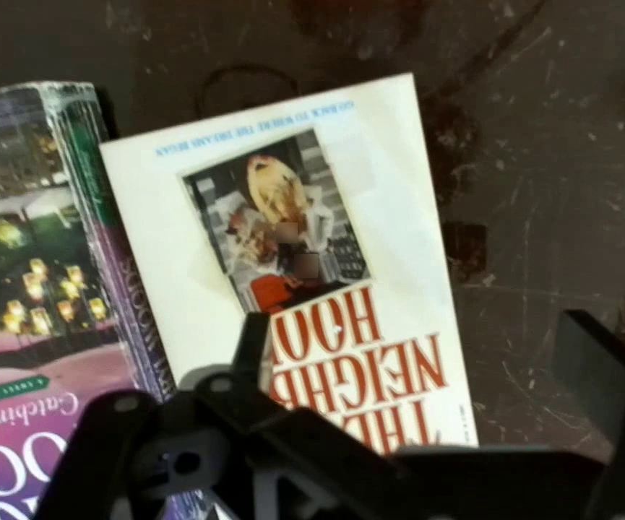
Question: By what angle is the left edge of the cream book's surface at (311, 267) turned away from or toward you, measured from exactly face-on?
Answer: 5 deg toward me

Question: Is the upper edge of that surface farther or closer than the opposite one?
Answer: closer

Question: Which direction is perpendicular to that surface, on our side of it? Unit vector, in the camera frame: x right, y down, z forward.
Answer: x=0.08, y=0.24, z=-0.97

